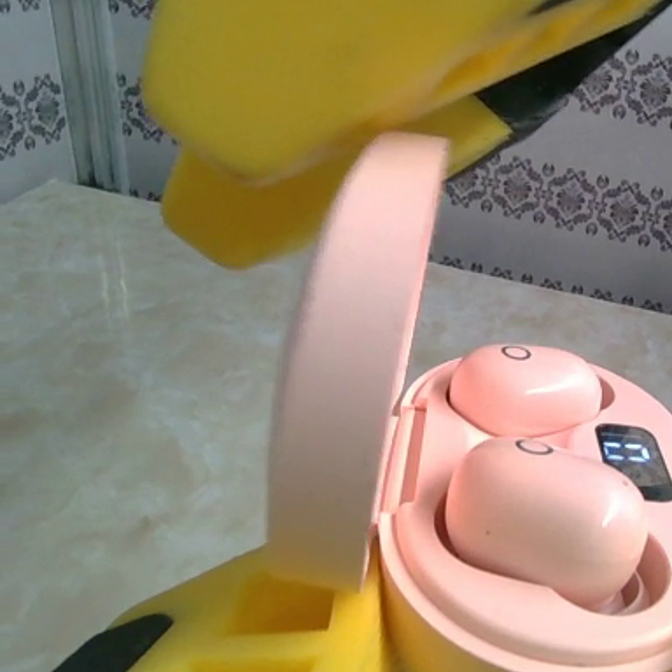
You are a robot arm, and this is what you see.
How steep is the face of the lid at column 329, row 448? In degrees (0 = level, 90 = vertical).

81 deg

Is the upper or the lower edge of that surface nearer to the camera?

Upper

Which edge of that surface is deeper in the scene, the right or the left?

Left

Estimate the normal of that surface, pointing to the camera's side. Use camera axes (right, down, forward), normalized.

[-0.21, 0.41, -0.89]

